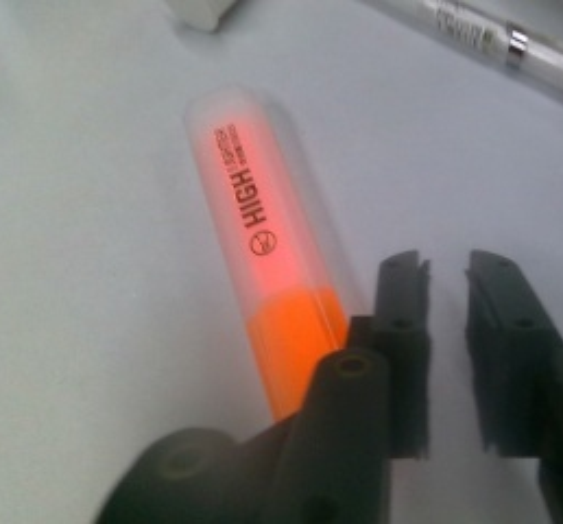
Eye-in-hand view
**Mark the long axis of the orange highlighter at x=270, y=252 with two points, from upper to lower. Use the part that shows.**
x=212, y=91 and x=324, y=401

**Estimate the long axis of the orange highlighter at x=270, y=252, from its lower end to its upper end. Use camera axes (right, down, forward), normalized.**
x=-0.30, y=-0.82, z=0.50

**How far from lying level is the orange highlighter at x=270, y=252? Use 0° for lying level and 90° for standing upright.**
0°.

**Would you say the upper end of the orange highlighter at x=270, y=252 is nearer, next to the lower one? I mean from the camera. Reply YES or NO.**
NO

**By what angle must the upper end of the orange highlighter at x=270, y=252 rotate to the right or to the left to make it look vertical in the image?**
Turn it 20° to the right.

